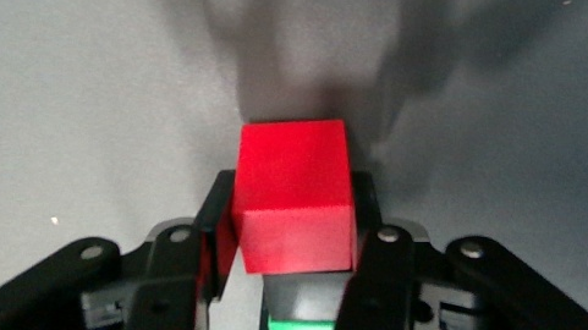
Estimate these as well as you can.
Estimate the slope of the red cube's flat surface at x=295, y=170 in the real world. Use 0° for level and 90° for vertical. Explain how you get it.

Normal (right, down, forward): x=-0.07, y=-0.63, z=-0.78
Up: x=-0.03, y=0.74, z=-0.67
Result: 87 degrees

